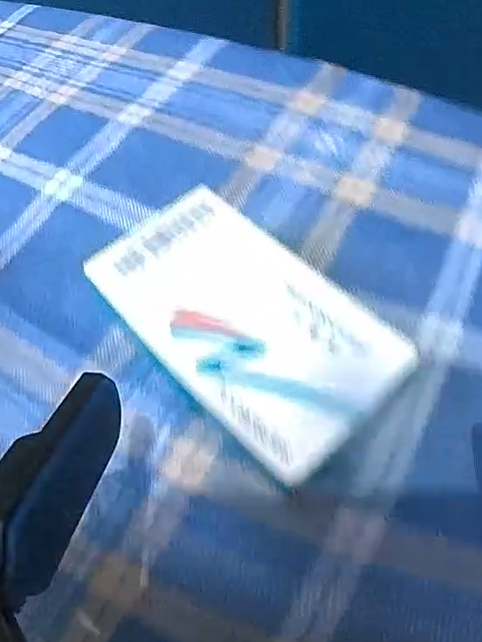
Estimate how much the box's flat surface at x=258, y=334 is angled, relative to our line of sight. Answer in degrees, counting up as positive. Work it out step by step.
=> Normal (right, down, forward): (-0.11, -0.50, -0.86)
Result: 29
